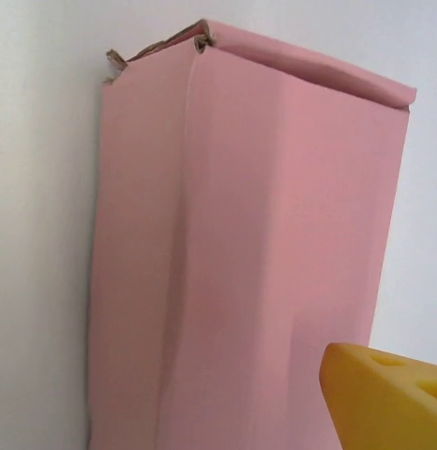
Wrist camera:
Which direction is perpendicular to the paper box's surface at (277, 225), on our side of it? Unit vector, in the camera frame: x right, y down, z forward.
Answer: (0.62, 0.15, -0.77)
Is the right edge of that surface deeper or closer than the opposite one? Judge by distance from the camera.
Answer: deeper
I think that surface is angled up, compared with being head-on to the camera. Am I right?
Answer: no
